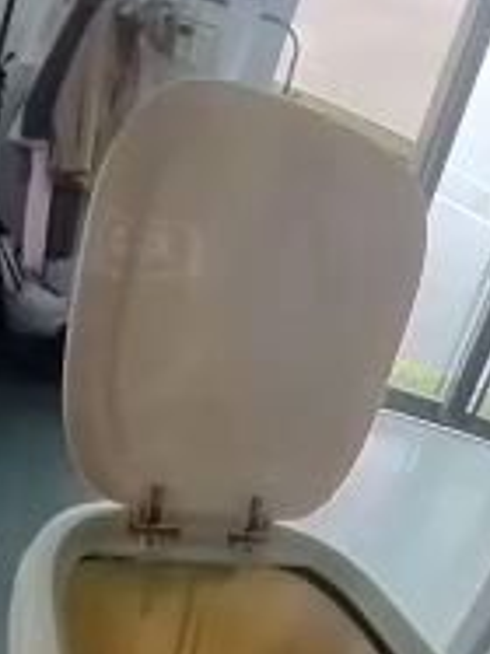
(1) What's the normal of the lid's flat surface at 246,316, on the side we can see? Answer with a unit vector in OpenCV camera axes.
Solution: x=0.28, y=0.07, z=-0.96
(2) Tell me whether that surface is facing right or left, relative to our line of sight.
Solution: Right
